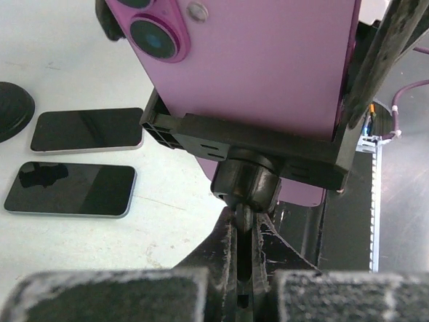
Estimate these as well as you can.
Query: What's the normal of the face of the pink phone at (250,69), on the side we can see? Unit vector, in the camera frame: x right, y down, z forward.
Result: x=-0.33, y=0.80, z=-0.49
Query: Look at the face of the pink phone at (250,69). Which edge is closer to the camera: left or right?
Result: The right edge
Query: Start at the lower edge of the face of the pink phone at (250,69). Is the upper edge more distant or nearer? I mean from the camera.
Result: Nearer
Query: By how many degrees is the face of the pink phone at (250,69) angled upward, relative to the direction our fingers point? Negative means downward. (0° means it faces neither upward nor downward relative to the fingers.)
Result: -9
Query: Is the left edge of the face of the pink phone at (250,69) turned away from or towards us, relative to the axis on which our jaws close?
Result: Away
